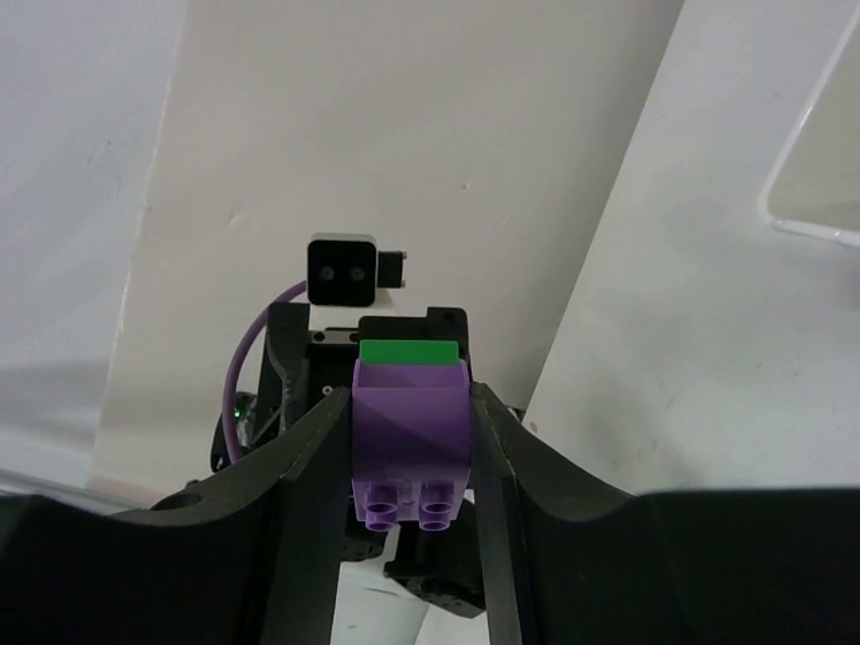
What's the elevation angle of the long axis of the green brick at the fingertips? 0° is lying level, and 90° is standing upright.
76 deg

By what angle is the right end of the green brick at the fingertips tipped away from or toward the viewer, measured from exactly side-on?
Away by 4 deg

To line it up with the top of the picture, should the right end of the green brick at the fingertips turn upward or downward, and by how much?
Turn it up by 2 deg

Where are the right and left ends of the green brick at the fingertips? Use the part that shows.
(459, 354) and (360, 350)

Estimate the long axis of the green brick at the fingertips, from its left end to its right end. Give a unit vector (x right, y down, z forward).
[0.99, 0.05, 0.11]

